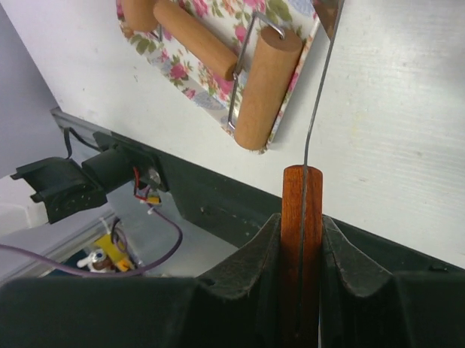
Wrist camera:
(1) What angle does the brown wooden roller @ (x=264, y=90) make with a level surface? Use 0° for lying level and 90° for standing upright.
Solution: 1 degree.
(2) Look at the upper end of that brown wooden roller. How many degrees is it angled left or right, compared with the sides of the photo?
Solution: 17 degrees right.
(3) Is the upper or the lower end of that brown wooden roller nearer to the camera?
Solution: The upper end.
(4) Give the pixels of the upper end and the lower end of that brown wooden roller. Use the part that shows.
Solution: (x=283, y=27) and (x=247, y=148)
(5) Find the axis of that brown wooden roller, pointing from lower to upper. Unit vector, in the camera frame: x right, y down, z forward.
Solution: (0.15, -0.59, -0.79)
